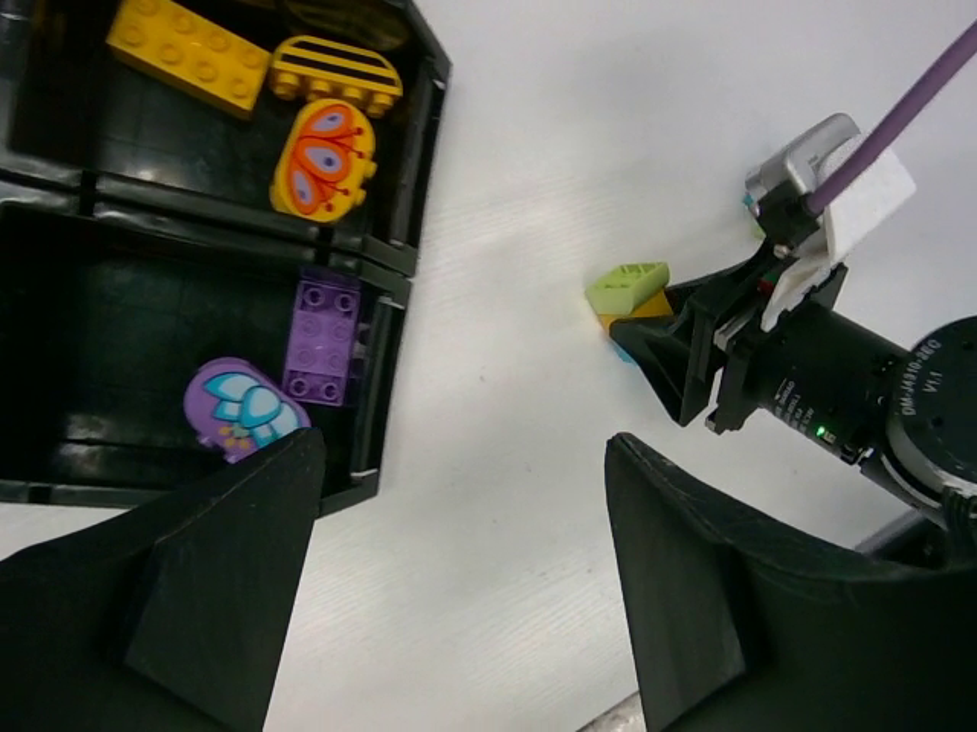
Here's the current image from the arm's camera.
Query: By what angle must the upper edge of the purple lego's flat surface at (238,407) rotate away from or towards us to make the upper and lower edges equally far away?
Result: Turn it 9° away from us.
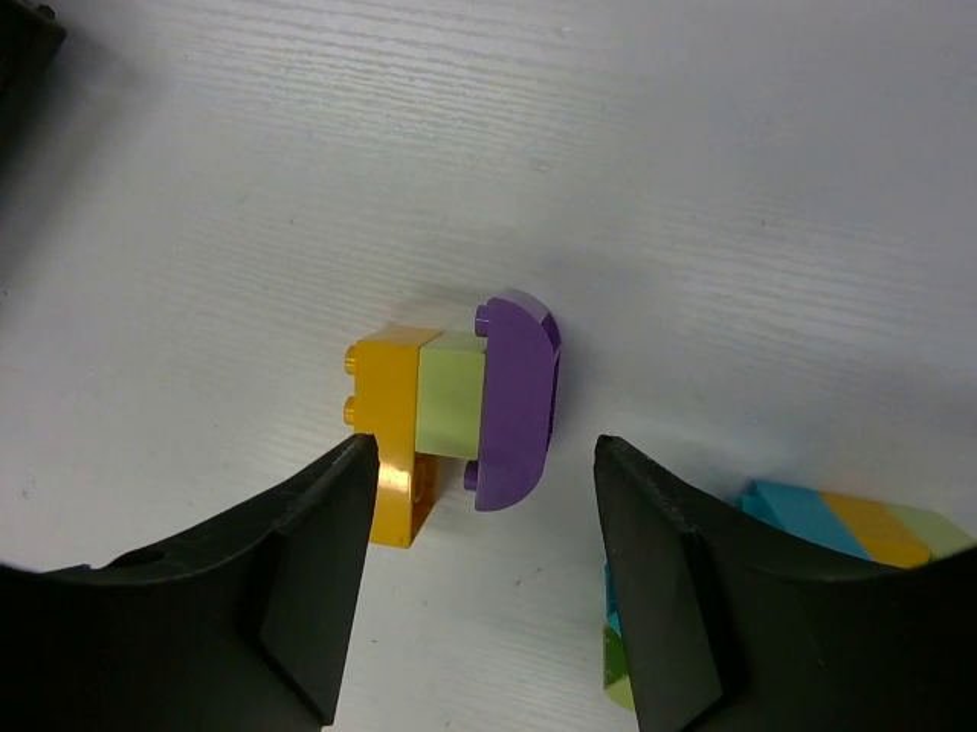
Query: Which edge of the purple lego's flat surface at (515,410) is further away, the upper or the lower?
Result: Lower.
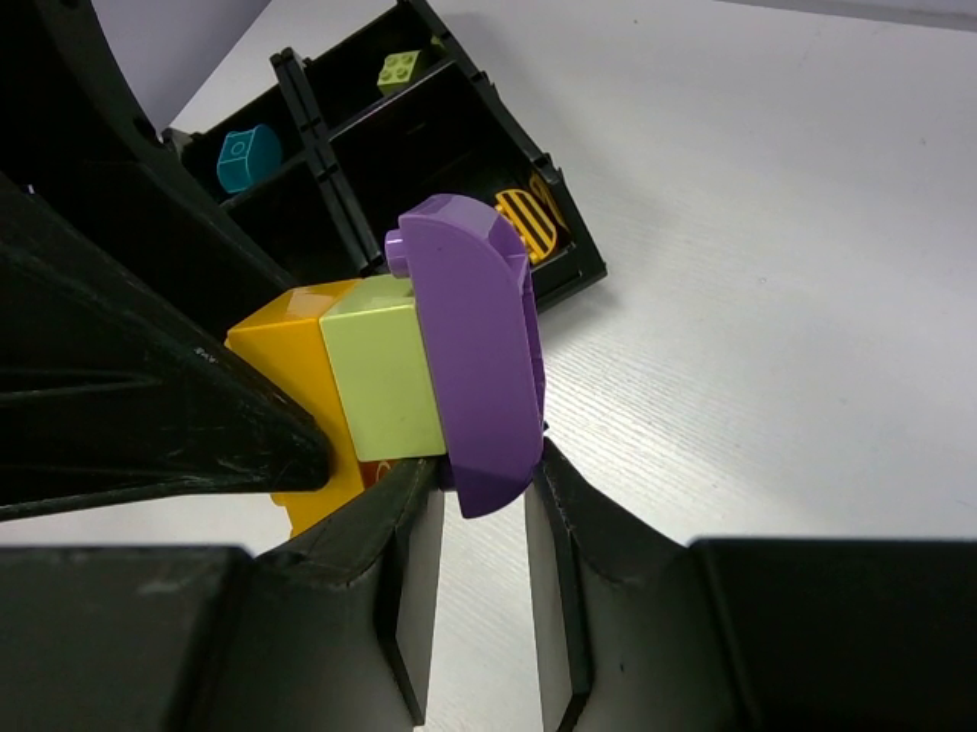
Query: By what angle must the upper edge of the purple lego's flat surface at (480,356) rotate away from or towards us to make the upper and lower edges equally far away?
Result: Turn it 20° away from us.
